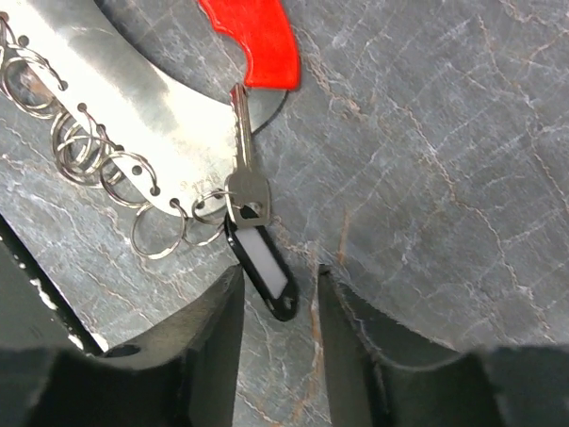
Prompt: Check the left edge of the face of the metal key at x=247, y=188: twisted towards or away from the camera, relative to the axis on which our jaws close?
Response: Towards.

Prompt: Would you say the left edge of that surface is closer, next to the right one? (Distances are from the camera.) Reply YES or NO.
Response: YES

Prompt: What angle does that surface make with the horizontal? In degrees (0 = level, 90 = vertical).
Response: 37°.

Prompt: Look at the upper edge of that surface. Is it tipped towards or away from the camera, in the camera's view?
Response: Away.

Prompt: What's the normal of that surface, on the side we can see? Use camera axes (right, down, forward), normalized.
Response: x=0.55, y=-0.11, z=-0.83

